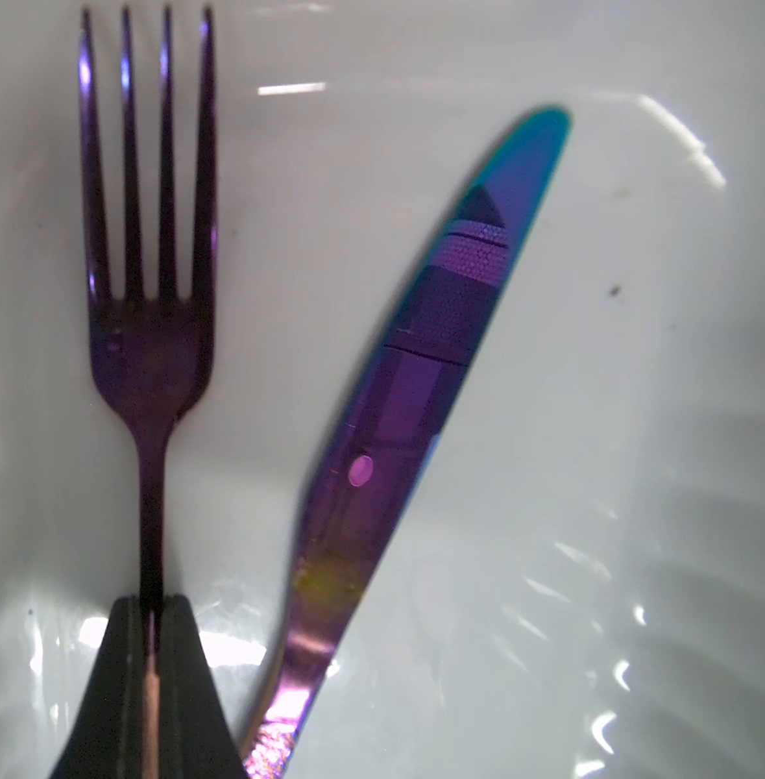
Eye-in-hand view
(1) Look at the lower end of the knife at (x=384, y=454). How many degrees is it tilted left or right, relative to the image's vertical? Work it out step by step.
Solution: Ends: lower (x=246, y=773); upper (x=533, y=106)
Result: Left by 23 degrees
